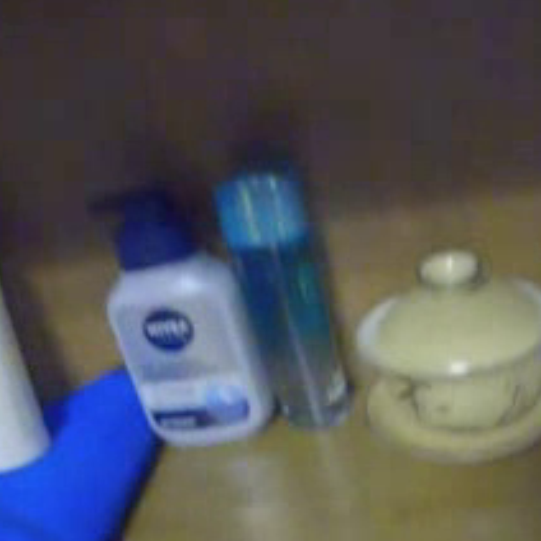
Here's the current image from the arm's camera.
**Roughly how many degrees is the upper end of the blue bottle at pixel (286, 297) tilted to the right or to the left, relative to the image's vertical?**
To the left by 16°.

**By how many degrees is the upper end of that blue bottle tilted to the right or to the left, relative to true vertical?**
0°.

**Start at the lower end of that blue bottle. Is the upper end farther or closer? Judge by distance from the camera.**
Closer.

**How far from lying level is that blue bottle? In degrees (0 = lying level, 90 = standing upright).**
87°.

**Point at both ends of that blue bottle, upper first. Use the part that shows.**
(248, 167) and (324, 426)

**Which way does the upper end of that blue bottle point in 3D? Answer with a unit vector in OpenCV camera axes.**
[-0.23, -0.88, -0.43]

